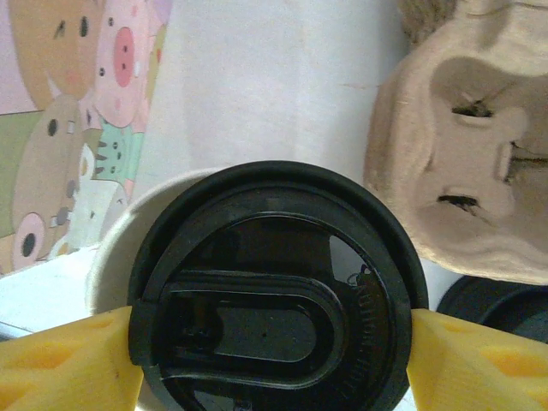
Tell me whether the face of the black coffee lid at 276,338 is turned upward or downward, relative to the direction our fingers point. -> up
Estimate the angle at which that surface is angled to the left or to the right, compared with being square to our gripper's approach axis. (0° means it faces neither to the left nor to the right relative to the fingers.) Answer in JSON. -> {"direction": "right", "degrees": 2}
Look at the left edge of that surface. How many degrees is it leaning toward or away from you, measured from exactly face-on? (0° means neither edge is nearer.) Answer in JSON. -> {"direction": "toward", "degrees": 2}
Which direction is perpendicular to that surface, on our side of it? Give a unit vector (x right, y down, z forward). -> (0.02, -0.02, -1.00)
